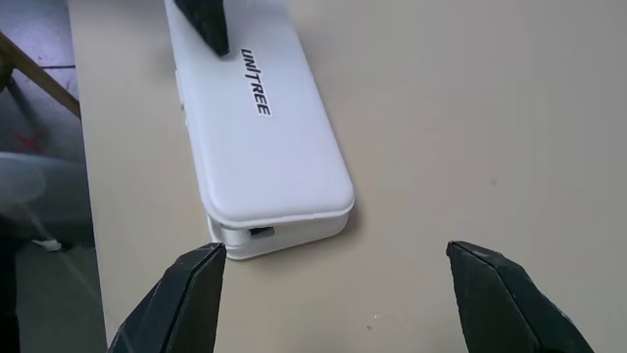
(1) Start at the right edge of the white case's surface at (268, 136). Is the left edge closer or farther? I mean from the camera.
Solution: Closer
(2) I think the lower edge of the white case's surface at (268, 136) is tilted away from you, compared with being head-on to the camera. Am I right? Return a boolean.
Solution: False
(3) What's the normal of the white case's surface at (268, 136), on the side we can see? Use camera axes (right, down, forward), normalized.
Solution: (0.31, -0.56, -0.77)
